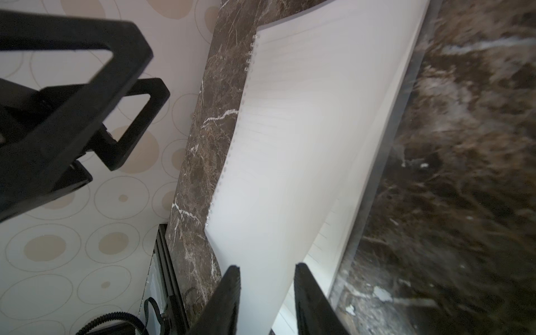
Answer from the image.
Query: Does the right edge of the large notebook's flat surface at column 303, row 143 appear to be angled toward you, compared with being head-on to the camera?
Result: yes
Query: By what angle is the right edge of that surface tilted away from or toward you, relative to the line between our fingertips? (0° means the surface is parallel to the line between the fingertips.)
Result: 49 deg toward me
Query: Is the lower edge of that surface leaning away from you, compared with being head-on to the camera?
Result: no
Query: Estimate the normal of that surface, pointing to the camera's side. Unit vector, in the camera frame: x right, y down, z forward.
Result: x=-0.75, y=-0.16, z=-0.64
